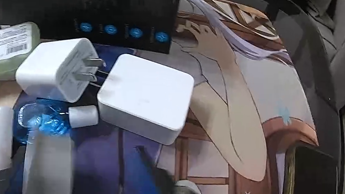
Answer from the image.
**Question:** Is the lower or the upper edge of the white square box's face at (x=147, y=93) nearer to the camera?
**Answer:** The lower edge

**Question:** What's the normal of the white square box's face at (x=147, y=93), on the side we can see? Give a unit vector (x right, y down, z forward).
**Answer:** (0.24, -0.53, -0.81)

